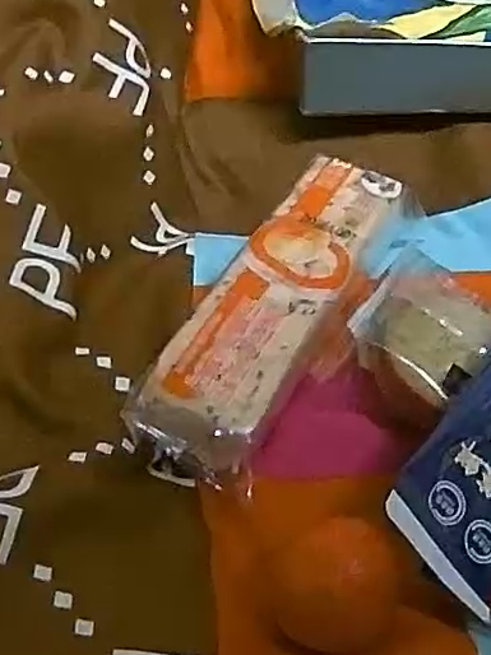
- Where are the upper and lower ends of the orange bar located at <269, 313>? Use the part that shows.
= <375, 165> and <164, 463>
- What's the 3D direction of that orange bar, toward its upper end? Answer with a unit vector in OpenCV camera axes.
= (0.47, -0.65, 0.60)
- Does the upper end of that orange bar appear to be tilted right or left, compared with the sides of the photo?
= Right.
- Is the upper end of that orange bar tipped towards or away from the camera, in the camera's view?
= Away.
